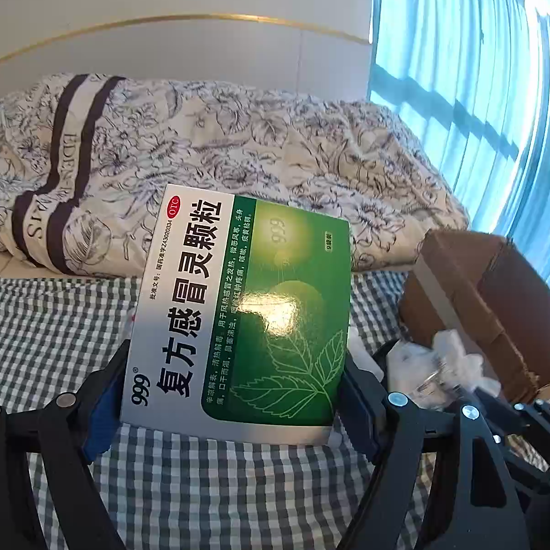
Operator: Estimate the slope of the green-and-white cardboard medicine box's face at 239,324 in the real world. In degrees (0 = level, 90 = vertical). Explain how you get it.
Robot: Normal (right, down, forward): (0.23, -0.25, -0.94)
Up: (0.13, -0.78, -0.61)
Result: 37 degrees
